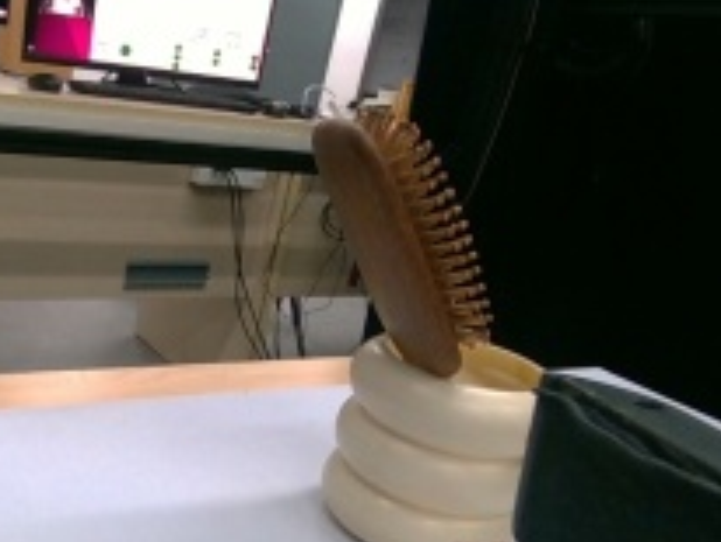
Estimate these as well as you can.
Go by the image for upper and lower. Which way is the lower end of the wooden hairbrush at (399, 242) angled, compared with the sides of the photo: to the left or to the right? To the right
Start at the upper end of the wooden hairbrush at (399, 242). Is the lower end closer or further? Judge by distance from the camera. Further
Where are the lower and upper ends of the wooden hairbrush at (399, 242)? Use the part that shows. (450, 375) and (347, 109)
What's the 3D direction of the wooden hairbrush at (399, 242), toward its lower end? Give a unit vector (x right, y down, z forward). [0.35, 0.88, 0.33]
